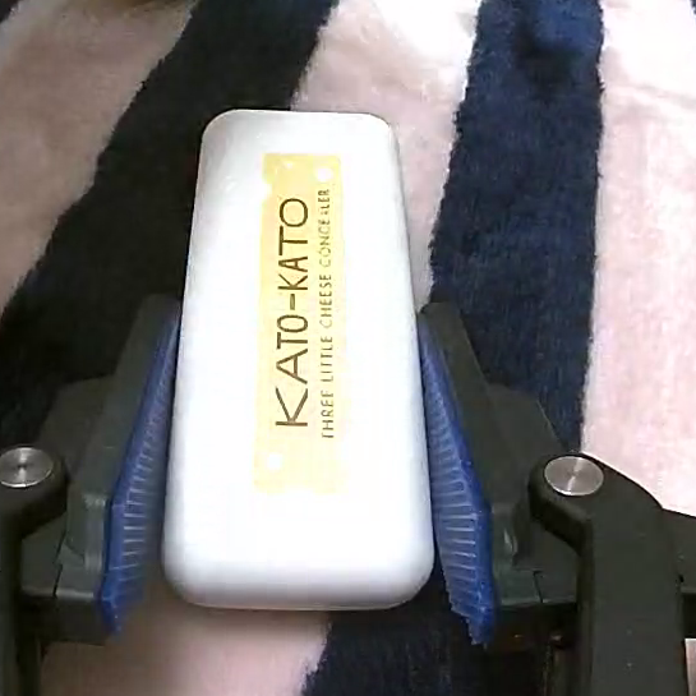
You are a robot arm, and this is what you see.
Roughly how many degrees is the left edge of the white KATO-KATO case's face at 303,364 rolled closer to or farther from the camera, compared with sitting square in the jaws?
1° farther

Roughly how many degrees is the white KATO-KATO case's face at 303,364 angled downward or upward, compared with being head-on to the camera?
26° up

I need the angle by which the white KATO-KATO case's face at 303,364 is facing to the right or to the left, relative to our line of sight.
1° right

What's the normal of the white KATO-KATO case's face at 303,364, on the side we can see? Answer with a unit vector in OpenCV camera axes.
[0.06, -0.45, -0.89]

